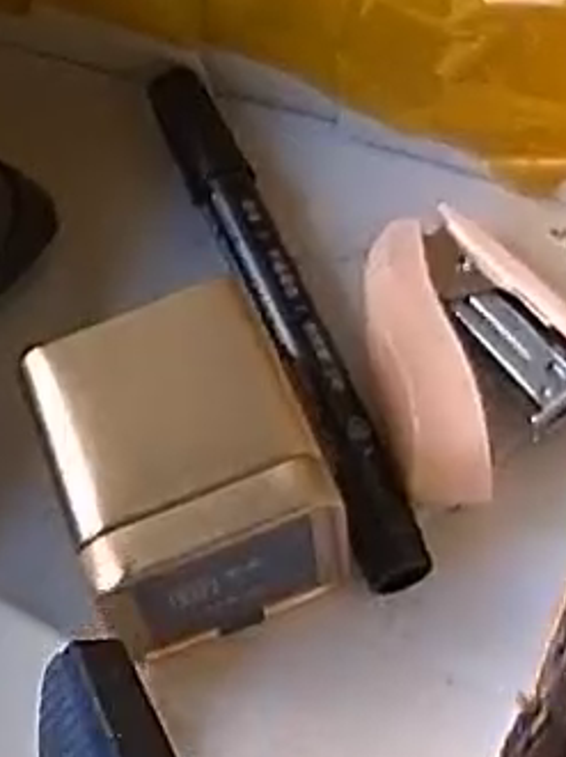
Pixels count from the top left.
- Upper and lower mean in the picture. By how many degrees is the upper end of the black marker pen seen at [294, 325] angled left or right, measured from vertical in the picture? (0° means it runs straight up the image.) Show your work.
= Ends: upper [163, 71]; lower [413, 583]
Result: 26° left
